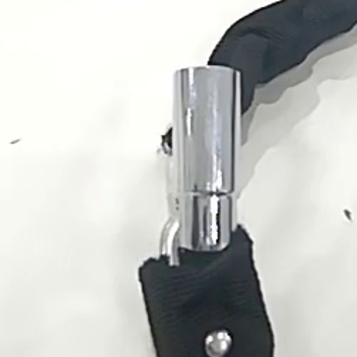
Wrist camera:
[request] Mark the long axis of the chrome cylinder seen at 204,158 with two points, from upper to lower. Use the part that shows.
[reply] 206,66 and 202,250
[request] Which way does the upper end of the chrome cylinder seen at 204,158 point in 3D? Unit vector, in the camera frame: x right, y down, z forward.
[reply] x=0.03, y=-0.99, z=0.13
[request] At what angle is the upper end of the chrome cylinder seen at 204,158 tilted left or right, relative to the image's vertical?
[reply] 1 degree right
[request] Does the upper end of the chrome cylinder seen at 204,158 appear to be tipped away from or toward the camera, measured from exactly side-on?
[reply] away from the camera
